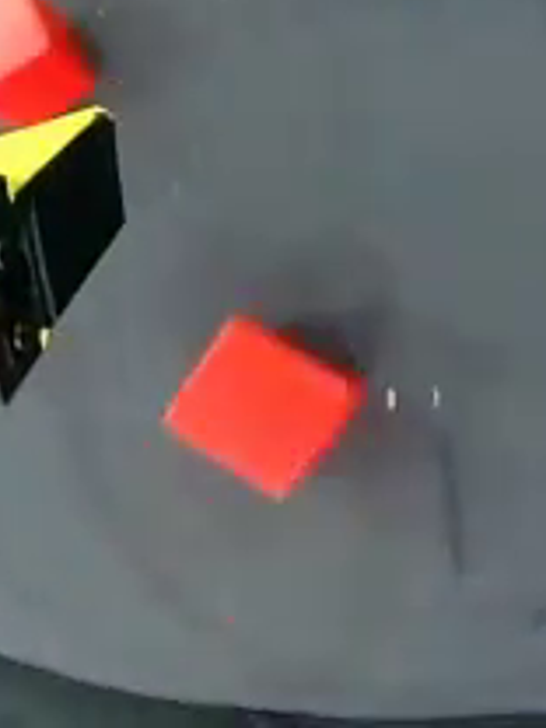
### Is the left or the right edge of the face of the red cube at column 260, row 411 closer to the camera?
The right edge

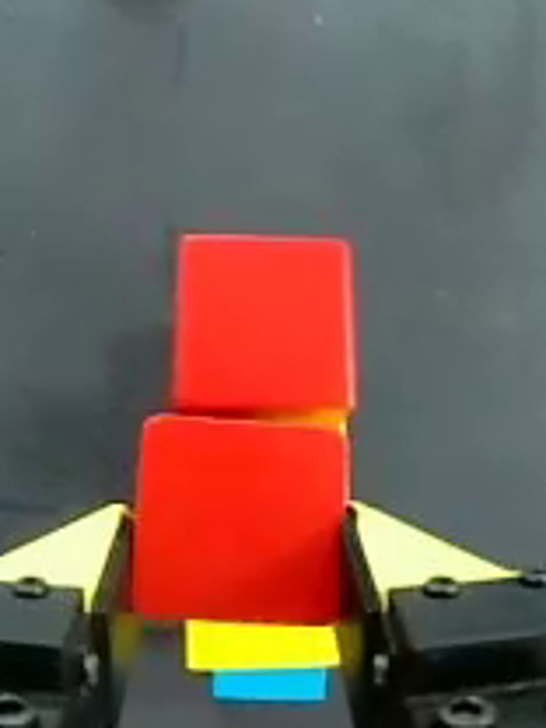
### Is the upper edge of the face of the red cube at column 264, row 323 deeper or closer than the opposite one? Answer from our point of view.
Deeper

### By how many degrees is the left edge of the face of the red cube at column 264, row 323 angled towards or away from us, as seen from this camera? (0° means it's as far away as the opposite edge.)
Towards us by 5 degrees

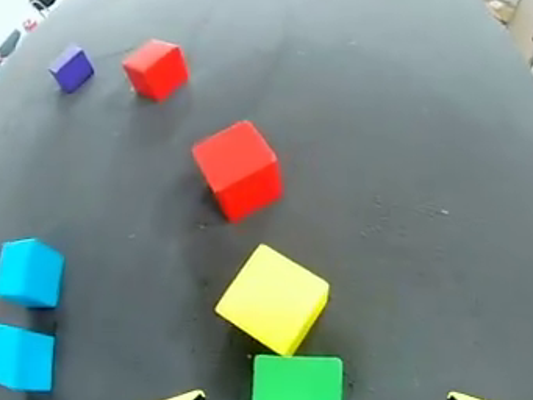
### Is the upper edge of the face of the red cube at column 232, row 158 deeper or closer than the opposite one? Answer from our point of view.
Deeper

